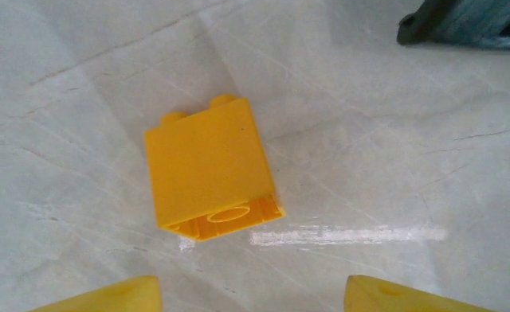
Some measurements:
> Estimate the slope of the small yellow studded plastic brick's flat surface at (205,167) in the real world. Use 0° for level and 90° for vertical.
38°
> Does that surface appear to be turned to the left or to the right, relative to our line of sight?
To the left
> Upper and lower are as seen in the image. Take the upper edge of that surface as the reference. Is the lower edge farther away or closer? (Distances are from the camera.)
Closer
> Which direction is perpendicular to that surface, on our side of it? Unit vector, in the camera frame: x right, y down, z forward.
[-0.15, -0.30, -0.94]
